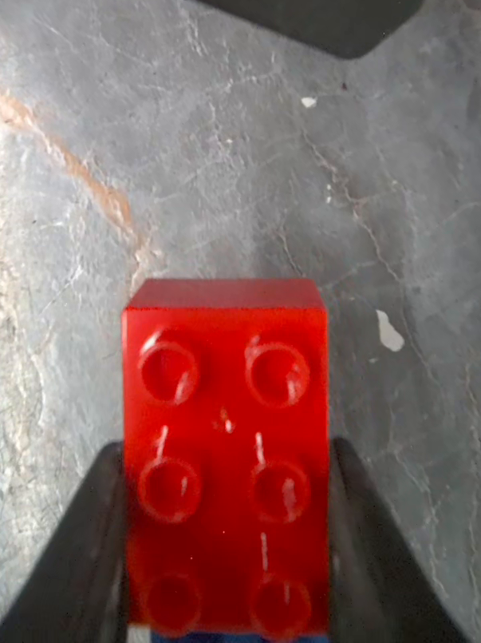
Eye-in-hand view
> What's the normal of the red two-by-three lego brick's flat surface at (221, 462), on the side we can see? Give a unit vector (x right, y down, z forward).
[-0.02, 0.18, -0.98]
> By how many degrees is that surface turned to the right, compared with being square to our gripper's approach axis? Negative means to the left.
-3
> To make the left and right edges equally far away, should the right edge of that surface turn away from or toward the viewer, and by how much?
Turn it away from the viewer by 3 degrees
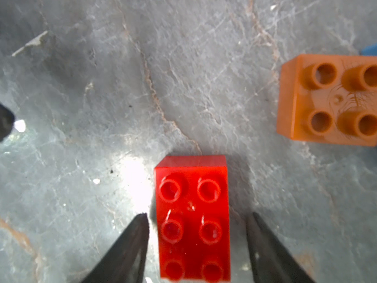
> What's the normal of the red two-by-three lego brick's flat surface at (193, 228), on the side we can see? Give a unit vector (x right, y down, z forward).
[-0.14, 0.17, -0.98]
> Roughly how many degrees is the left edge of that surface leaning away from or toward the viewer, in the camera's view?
Away by 8 degrees
